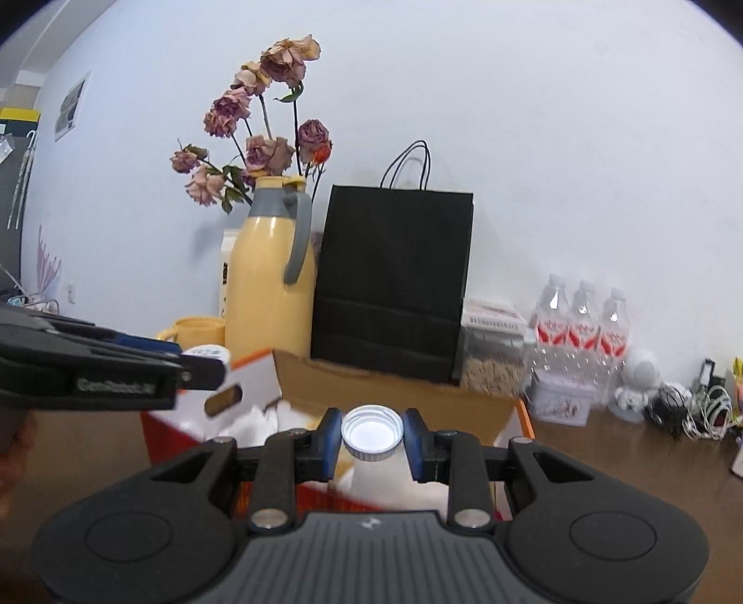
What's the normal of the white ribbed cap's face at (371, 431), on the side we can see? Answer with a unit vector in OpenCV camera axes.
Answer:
[0.00, -0.75, -0.66]
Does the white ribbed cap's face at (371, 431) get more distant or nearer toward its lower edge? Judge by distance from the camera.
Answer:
nearer
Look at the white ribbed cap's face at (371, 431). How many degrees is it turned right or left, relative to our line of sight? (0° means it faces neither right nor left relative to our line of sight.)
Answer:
0 deg
